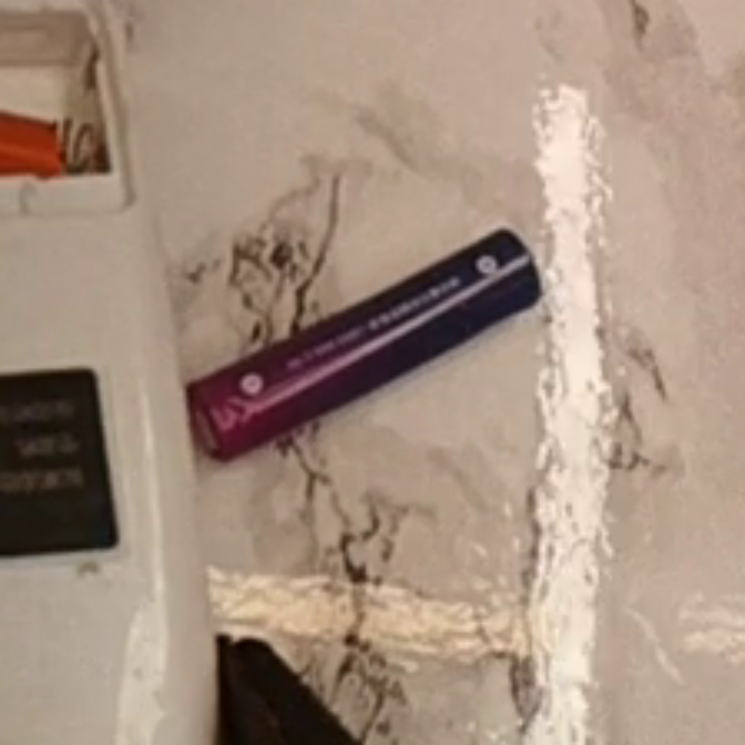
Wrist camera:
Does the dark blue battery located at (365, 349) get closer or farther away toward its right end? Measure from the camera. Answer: farther away
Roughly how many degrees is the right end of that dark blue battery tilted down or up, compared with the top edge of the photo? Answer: 26° up
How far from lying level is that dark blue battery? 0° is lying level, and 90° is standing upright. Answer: 1°
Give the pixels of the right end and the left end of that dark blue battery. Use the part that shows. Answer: (535, 260) and (192, 431)
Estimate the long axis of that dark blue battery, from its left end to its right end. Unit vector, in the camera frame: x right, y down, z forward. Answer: [0.86, -0.41, 0.30]
